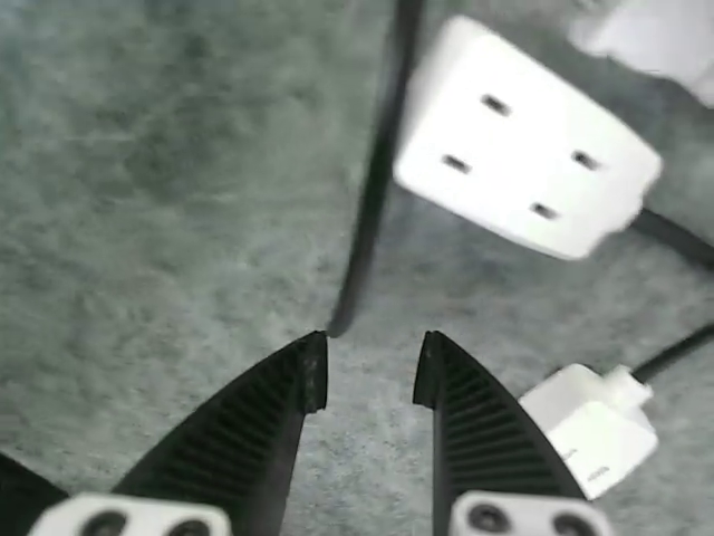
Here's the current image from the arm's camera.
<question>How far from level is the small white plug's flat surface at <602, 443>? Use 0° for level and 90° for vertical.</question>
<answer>6 deg</answer>
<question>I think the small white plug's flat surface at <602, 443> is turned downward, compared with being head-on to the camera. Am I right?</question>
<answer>yes</answer>
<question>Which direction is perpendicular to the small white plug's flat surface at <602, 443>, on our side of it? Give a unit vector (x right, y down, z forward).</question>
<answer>x=0.01, y=0.43, z=-0.90</answer>
